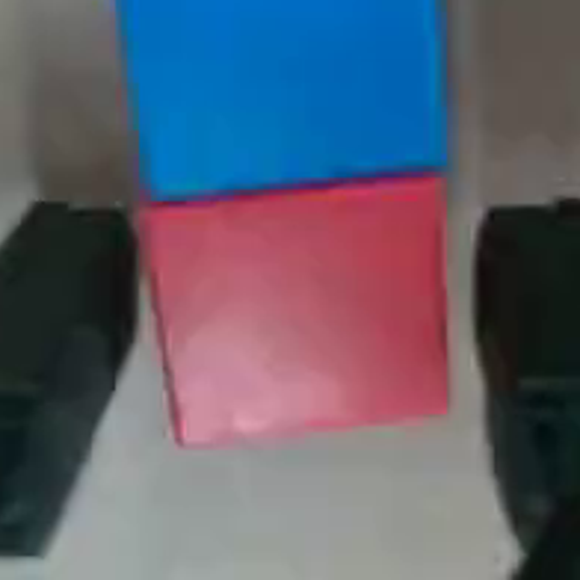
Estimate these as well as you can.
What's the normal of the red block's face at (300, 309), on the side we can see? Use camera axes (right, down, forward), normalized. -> [0.04, 0.58, -0.82]
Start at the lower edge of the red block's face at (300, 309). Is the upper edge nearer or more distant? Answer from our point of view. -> nearer
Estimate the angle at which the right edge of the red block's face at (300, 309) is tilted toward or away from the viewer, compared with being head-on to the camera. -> away by 3 deg
